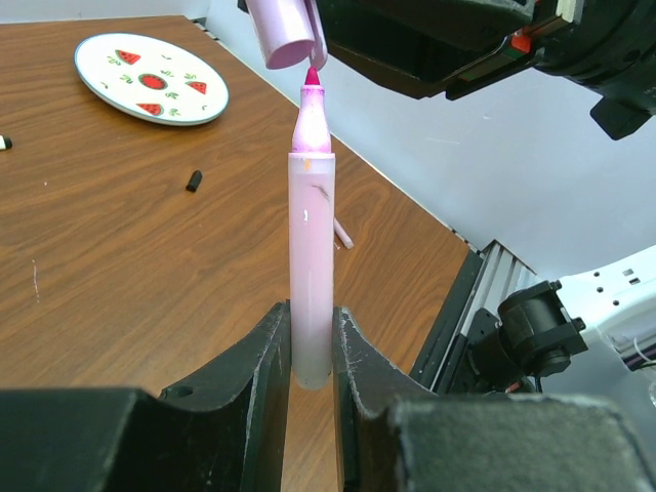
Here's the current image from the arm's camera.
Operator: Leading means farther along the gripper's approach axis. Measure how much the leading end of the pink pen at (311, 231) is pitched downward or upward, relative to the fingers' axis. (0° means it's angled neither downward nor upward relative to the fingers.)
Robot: 53 degrees up
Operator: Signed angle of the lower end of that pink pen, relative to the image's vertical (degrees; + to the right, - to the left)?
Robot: 0
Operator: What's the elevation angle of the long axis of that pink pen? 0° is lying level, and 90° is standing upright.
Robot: 46 degrees
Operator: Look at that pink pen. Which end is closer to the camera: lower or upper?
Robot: upper
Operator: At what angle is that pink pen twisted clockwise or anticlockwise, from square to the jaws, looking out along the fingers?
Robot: 1 degree clockwise
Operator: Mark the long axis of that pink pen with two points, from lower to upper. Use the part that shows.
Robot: (310, 389) and (312, 68)
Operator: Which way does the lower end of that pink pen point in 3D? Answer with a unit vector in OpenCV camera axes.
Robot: [-0.01, 0.98, 0.18]
